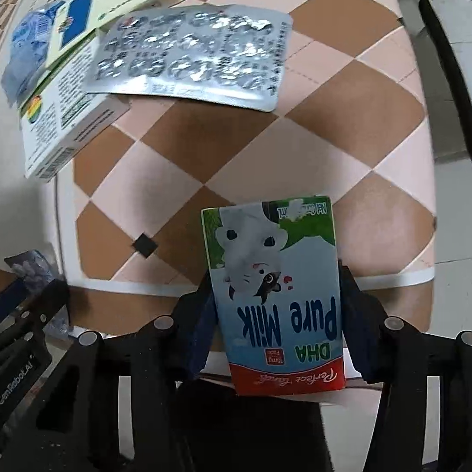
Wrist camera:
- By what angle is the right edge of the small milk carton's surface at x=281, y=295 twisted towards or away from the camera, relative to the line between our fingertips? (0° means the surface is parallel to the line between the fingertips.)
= 5° towards the camera
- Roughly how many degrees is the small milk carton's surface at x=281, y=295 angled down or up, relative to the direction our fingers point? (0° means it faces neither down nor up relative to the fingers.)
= 18° up
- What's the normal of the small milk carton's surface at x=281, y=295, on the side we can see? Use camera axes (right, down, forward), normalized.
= (-0.24, 0.07, -0.97)
